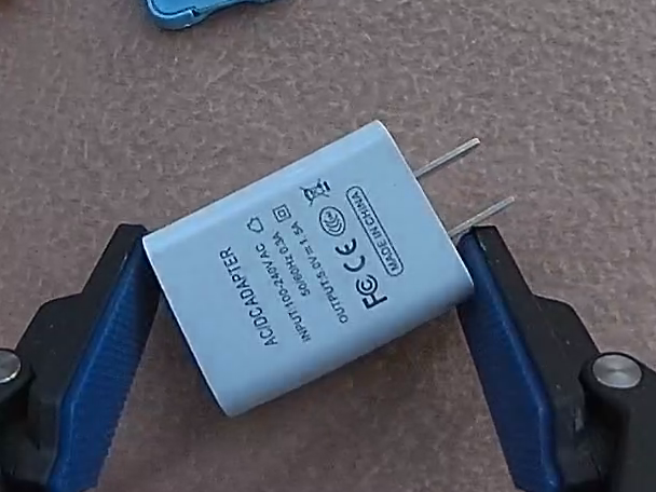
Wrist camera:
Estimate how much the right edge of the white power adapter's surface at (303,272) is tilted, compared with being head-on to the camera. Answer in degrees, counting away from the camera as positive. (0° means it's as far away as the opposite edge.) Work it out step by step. Normal (right, down, forward): [-0.01, -0.16, -0.99]
Result: -2
